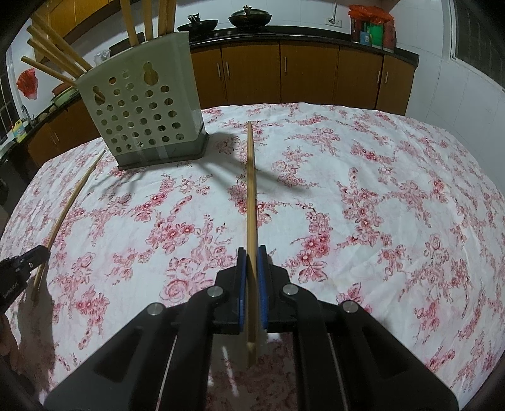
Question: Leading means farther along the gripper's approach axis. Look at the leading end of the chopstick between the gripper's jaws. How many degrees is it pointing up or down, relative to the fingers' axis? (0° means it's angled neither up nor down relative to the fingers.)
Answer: up by 35°

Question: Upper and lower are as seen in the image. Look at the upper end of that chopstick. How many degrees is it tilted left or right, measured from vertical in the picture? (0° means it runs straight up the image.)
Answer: left by 1°

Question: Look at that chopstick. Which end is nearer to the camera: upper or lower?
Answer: lower

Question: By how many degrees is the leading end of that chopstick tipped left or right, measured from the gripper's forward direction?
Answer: left by 1°

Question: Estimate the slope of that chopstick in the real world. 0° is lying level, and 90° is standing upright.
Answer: 0°

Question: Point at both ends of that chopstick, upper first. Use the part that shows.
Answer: column 250, row 121 and column 253, row 366

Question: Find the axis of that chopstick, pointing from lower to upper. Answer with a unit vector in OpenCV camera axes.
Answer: x=-0.01, y=-0.76, z=0.65

